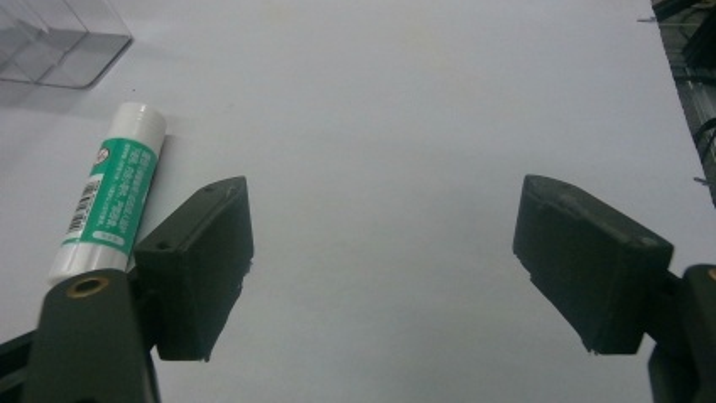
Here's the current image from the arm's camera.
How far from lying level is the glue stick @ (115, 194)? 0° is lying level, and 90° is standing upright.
1 deg
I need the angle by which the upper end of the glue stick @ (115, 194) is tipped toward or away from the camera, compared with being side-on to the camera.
30 deg away
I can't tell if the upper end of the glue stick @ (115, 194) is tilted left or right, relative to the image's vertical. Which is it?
right
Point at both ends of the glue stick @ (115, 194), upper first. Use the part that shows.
(146, 106) and (82, 288)
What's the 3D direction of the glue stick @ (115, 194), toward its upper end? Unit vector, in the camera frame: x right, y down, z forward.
[-0.06, -0.85, 0.53]
